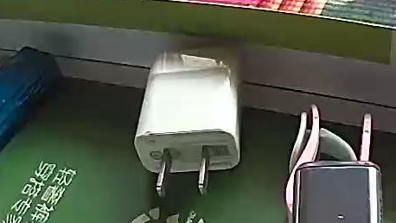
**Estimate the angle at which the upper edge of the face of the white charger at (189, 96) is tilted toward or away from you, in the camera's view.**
Away by 46 deg.

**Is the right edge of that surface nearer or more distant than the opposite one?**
Nearer.

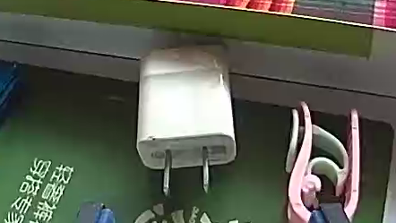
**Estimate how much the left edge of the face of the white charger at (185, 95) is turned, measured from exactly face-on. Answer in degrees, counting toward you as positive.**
-9

